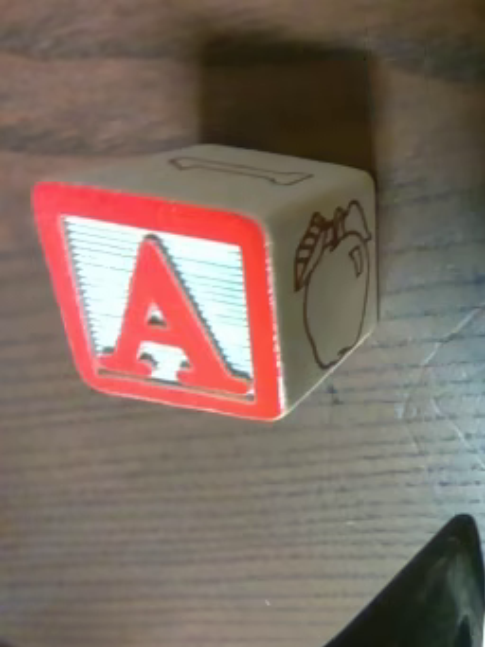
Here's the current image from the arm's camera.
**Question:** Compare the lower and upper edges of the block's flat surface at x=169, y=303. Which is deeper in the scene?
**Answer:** lower

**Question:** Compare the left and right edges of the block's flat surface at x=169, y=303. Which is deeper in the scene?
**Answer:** left

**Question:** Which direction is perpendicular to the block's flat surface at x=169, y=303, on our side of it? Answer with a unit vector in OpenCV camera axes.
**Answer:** (-0.54, 0.37, -0.76)

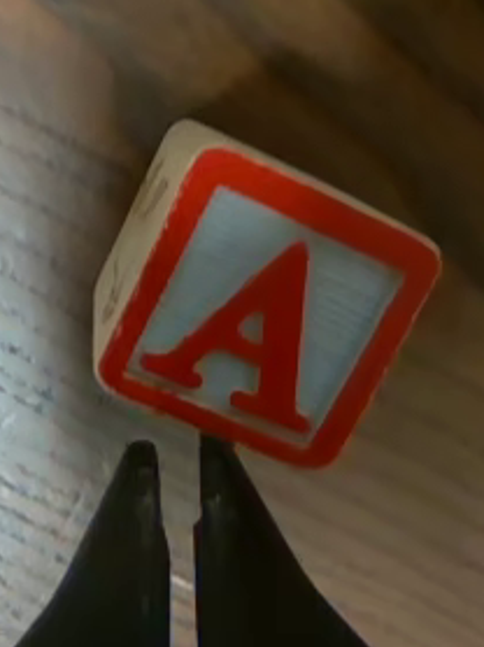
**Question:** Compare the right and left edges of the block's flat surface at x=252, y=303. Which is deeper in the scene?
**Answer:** right

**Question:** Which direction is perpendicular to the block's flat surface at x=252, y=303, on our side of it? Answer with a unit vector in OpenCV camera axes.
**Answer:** (0.18, 0.35, -0.92)

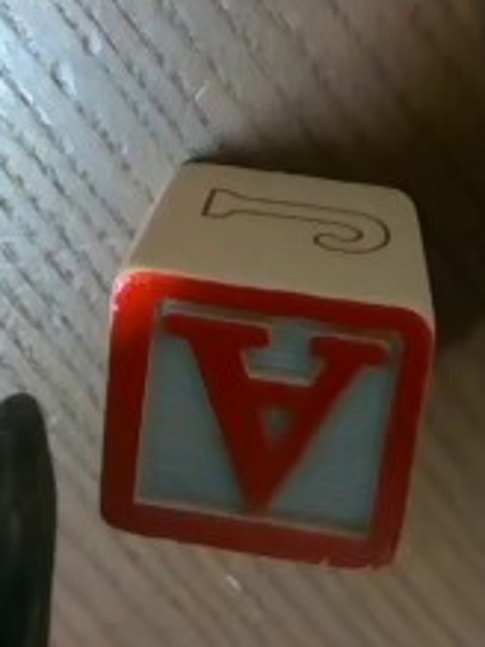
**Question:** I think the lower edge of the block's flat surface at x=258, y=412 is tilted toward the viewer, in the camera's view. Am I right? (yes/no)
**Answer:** no

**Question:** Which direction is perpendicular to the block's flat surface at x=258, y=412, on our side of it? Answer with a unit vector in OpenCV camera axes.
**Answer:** (-0.11, 0.43, -0.90)

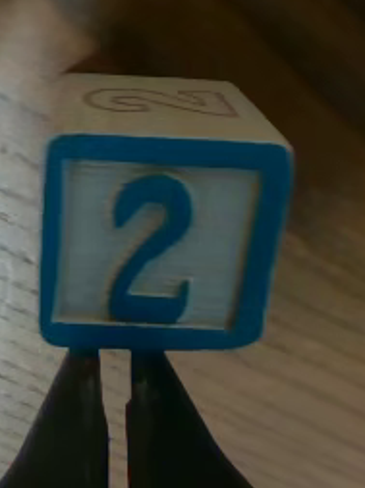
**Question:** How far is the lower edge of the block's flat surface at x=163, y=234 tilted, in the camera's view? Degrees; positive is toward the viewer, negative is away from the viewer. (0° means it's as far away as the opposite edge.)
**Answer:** -26

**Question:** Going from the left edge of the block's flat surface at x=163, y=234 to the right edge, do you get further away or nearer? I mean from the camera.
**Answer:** further away

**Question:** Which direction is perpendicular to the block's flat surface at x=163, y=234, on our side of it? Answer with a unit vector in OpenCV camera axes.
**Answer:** (0.15, 0.45, -0.88)

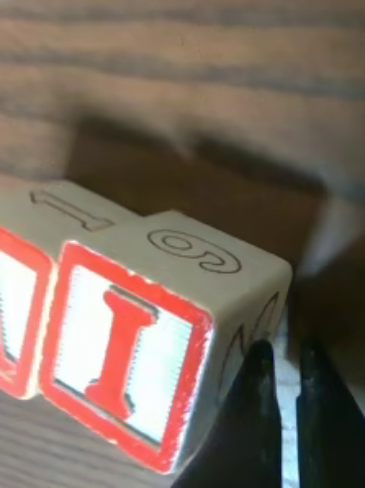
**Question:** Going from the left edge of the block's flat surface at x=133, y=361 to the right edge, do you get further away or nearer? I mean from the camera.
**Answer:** nearer

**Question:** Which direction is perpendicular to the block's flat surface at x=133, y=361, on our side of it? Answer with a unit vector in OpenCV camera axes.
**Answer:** (-0.51, 0.14, -0.85)

